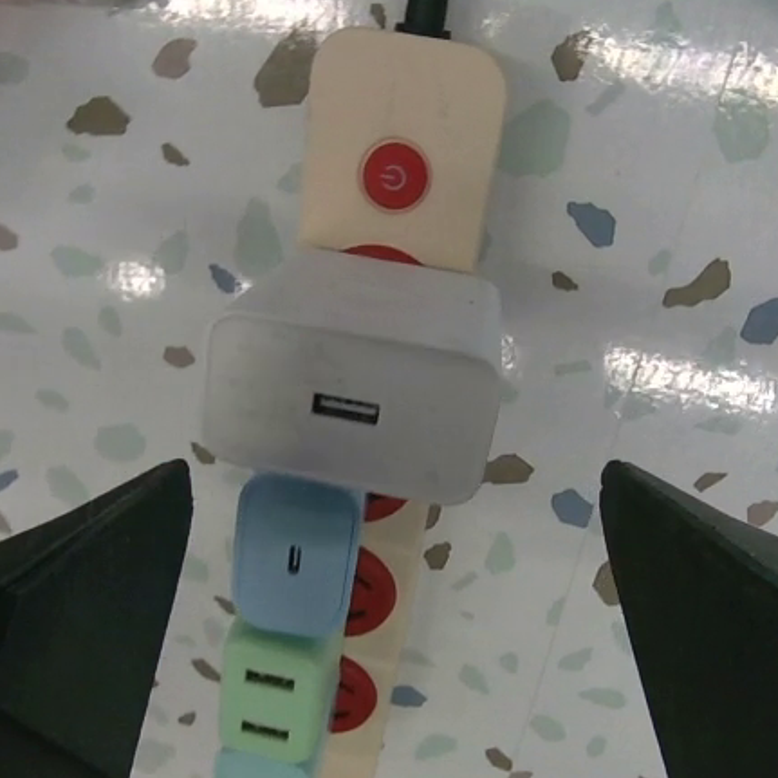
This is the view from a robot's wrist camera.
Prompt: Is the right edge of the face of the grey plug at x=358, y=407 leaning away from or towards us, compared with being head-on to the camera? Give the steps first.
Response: Normal (right, down, forward): [-0.14, 0.36, -0.92]
Result: Towards us.

